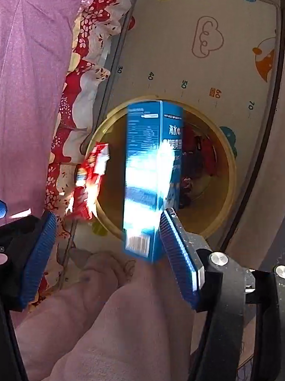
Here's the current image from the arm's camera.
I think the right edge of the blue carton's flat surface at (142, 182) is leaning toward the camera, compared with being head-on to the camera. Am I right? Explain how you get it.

Normal (right, down, forward): (-0.50, 0.18, -0.85)
Result: yes

